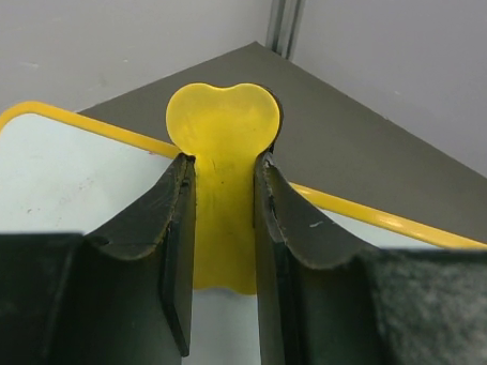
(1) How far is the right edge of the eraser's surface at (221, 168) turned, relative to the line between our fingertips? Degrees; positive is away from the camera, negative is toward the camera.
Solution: -5
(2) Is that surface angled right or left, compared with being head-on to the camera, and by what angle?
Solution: left by 6°
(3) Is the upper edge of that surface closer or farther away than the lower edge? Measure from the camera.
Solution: closer
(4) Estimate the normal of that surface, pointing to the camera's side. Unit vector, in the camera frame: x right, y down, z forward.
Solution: (-0.05, 0.27, -0.96)
